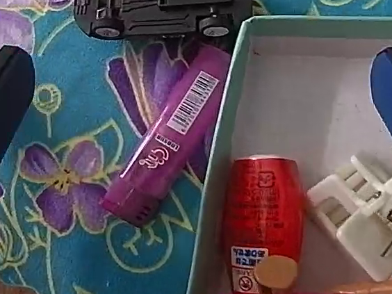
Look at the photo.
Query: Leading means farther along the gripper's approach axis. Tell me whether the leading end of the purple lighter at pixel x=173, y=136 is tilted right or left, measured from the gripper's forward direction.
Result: Right.
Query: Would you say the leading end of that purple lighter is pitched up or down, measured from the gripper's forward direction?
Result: Up.
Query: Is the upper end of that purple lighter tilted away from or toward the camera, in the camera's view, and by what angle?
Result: 5° away.
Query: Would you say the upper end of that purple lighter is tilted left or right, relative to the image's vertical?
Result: Right.
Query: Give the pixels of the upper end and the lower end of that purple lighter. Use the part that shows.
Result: x=222, y=50 and x=122, y=220
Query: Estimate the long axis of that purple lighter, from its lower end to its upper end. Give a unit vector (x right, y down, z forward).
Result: [0.48, -0.88, 0.08]
